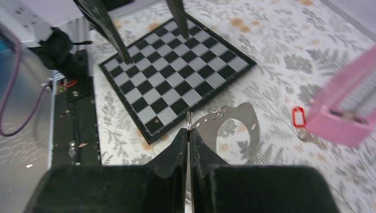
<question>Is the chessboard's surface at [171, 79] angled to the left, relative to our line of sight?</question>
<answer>yes</answer>
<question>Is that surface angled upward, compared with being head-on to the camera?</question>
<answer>yes</answer>
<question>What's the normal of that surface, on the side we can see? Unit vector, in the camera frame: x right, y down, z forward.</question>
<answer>[-0.19, -0.48, -0.86]</answer>
